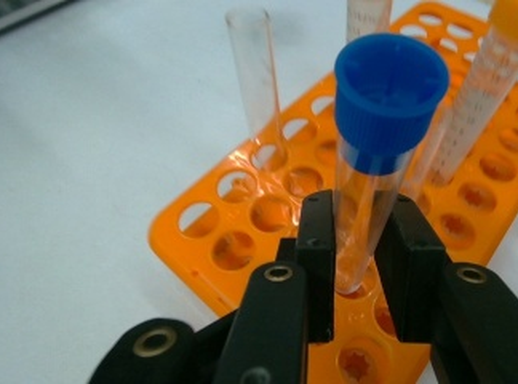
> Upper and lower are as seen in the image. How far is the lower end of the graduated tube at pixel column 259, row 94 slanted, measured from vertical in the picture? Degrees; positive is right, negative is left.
8
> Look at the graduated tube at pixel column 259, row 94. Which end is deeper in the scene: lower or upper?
The lower end
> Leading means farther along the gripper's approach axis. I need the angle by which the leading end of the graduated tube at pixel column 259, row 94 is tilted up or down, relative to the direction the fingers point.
55 degrees down
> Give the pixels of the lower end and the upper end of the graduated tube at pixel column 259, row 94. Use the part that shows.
column 271, row 170 and column 247, row 7
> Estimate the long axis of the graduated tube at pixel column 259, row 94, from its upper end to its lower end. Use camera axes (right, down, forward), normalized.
(0.12, 0.60, 0.79)
